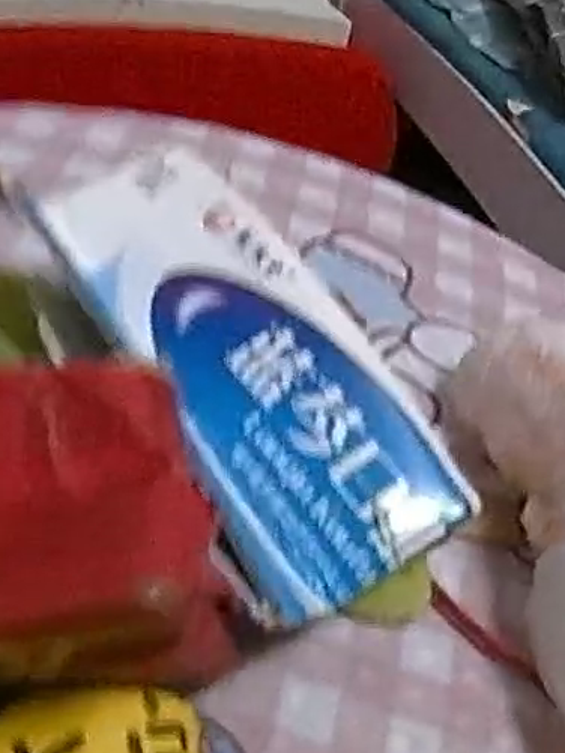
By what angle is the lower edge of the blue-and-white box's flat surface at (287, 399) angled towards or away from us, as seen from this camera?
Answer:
21° towards us
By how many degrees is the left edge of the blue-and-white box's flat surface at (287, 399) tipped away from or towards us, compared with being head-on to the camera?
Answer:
6° towards us
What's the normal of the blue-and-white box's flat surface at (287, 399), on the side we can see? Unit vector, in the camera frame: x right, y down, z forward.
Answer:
[0.09, -0.39, -0.92]
